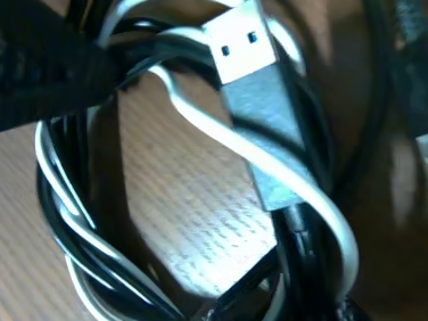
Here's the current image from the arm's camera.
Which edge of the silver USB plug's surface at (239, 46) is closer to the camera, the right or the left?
right

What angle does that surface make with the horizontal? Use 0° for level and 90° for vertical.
3°

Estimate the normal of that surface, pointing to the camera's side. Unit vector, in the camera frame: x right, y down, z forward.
x=-0.47, y=0.00, z=-0.88

